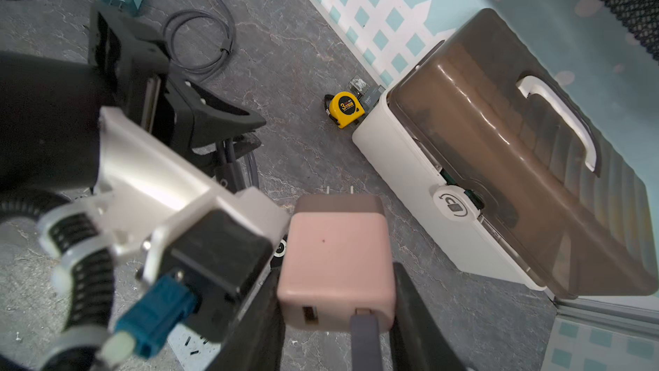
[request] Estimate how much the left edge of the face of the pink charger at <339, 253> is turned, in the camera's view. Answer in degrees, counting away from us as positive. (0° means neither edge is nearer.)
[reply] 4
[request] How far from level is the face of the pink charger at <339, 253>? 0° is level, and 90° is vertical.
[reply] 39°.
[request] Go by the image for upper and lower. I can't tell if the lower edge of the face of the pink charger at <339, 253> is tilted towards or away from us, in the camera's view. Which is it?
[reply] Towards.
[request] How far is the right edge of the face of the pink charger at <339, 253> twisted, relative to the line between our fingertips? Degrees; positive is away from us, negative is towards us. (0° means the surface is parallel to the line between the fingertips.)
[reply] -5
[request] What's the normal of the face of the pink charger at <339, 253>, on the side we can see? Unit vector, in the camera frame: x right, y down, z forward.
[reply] x=-0.08, y=-0.70, z=-0.71
